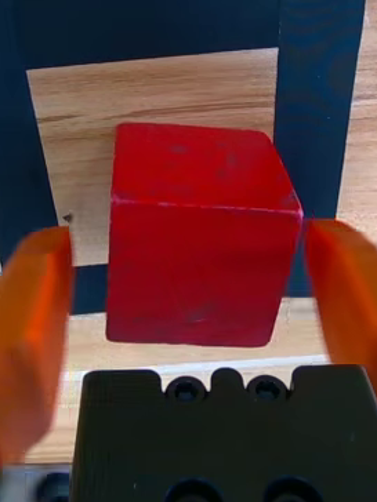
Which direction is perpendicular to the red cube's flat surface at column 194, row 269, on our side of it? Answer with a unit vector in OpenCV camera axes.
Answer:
x=0.05, y=0.56, z=-0.83
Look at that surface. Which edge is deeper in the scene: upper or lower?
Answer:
The lower edge.
